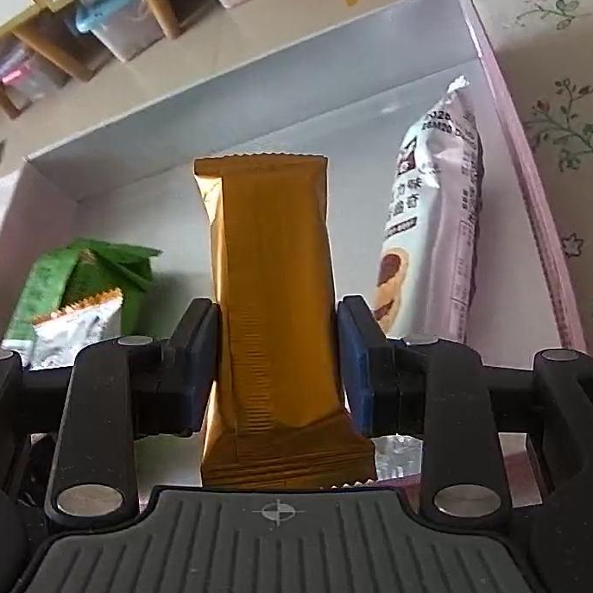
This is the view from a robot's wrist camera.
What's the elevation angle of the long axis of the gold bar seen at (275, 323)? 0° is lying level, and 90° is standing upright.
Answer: 12°
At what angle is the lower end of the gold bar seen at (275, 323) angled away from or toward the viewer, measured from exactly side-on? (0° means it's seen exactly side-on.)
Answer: 18° toward the viewer
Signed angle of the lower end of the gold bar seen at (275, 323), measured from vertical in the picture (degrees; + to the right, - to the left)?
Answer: 3
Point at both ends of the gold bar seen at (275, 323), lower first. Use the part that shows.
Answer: (285, 492) and (265, 152)
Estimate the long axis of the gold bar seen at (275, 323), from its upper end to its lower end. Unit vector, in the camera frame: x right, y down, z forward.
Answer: (0.07, 0.94, -0.33)
